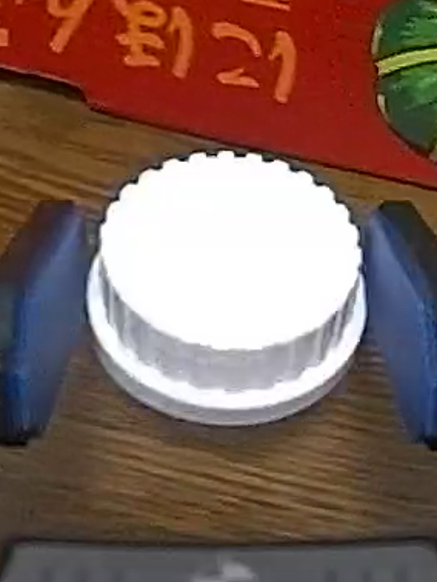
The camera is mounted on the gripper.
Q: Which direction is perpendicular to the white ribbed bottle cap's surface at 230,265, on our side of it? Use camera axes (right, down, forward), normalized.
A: (0.04, -0.61, -0.79)
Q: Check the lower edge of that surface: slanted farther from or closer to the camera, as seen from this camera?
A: closer
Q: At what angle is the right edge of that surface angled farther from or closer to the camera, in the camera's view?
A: 3 deg farther
